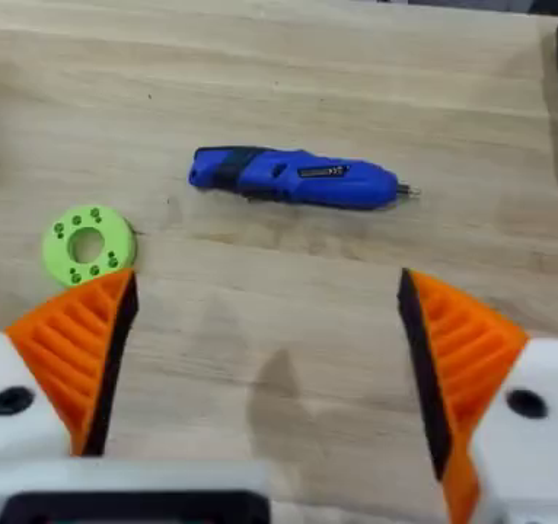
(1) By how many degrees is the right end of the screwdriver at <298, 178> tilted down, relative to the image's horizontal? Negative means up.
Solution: 8
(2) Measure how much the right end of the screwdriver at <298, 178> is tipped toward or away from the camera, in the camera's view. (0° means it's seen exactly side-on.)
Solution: toward the camera by 5 degrees
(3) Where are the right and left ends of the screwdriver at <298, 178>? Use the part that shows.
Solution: <410, 194> and <188, 162>
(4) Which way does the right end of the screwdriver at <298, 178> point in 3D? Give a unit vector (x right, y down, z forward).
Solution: (0.98, 0.16, -0.10)
